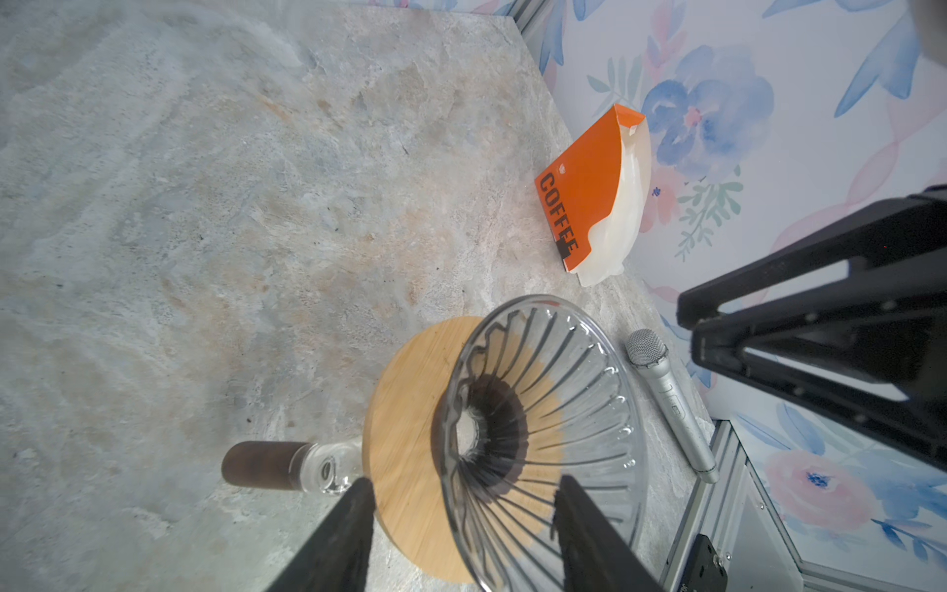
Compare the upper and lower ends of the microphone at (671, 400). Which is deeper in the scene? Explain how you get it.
Ends: upper (636, 330); lower (713, 482)
Axis, lower to upper (right, down, forward): [-0.53, -0.83, -0.17]
Result: Lower.
